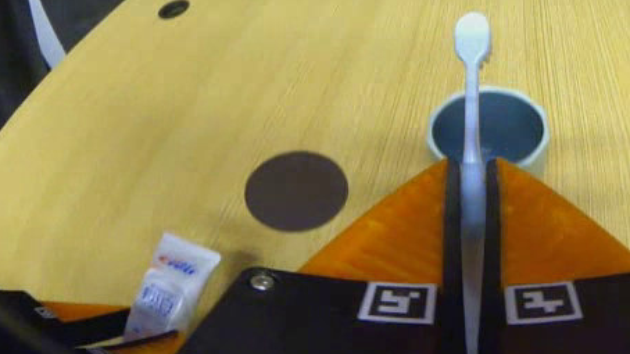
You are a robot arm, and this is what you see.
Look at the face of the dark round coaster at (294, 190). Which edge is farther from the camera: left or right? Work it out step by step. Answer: Normal (right, down, forward): x=-0.30, y=-0.47, z=-0.83
Result: The left edge.
